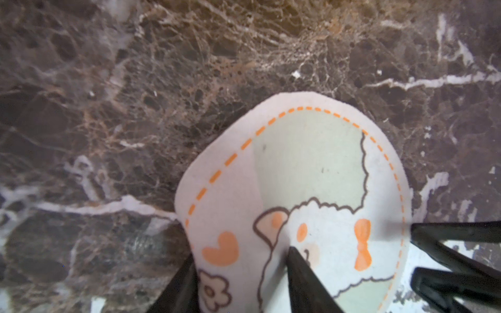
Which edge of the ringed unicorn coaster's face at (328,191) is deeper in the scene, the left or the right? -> right
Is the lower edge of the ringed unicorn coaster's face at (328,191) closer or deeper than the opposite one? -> deeper
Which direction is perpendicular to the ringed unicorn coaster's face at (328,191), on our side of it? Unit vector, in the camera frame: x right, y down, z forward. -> x=0.32, y=0.11, z=-0.94
